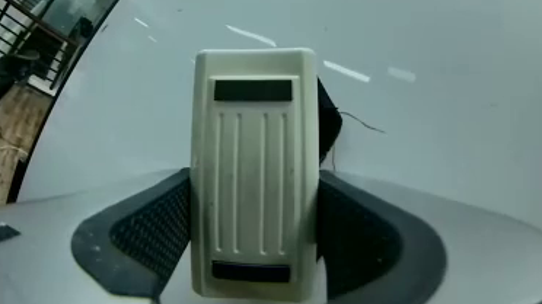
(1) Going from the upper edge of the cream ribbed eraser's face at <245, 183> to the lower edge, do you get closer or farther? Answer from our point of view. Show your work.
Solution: Normal (right, down, forward): x=0.01, y=0.13, z=-0.99
Result: farther
